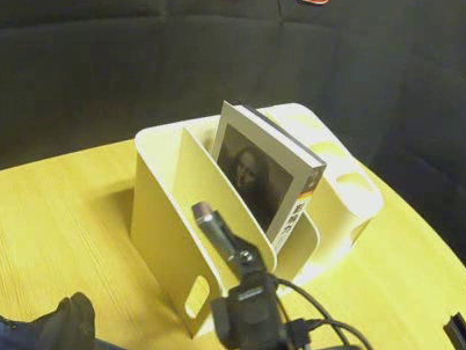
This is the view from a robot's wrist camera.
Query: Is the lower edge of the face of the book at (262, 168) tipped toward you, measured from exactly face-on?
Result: no
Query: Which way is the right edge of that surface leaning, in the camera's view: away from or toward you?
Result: toward me
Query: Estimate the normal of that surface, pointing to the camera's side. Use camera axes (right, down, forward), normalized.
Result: [-0.75, 0.20, -0.63]
